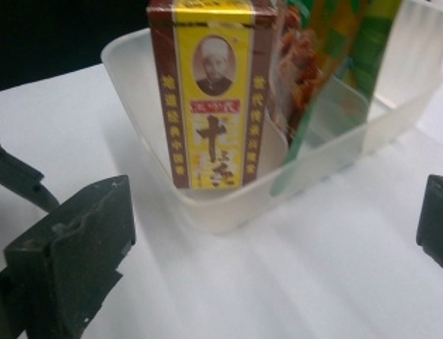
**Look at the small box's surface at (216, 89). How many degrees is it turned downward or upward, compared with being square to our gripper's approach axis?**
27° down

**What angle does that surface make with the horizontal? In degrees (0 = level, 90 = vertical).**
86°

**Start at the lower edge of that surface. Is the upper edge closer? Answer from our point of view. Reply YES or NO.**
YES

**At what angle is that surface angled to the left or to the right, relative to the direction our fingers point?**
7° right

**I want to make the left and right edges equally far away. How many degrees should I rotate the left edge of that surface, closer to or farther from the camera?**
turn it 2° farther from the camera

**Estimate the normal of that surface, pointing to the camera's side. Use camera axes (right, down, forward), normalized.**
[0.05, 0.70, -0.71]

